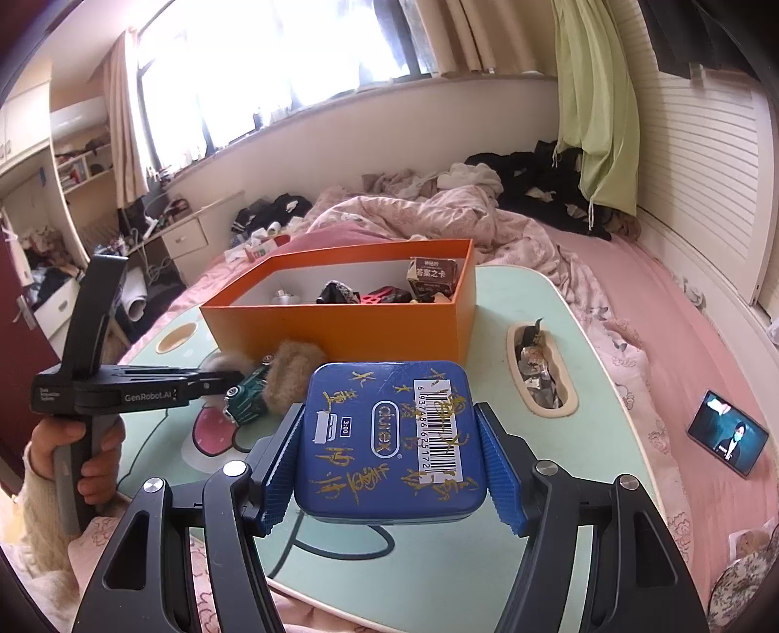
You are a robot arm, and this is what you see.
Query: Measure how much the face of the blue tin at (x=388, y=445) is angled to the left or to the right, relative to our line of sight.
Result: right by 1 degree
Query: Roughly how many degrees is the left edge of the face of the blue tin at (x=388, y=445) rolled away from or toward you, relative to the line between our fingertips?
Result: 0 degrees
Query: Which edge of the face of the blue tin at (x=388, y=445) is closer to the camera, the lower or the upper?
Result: lower
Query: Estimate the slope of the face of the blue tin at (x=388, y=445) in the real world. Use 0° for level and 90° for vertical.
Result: 15 degrees
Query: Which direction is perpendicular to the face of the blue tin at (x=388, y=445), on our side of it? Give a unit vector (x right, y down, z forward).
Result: x=0.01, y=-0.75, z=-0.66
